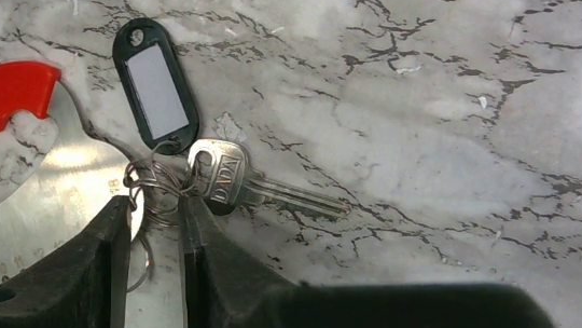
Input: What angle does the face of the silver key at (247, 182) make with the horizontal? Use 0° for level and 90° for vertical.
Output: 1 degree
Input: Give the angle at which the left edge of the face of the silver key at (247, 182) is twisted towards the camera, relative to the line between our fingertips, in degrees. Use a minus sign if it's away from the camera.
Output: -20
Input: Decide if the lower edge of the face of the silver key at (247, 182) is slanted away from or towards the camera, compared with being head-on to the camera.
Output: Away from the camera
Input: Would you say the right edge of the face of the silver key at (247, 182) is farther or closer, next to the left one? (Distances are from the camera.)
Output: Closer
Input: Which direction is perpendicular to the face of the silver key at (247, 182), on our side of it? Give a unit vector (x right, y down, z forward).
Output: (-0.10, 0.10, -0.99)
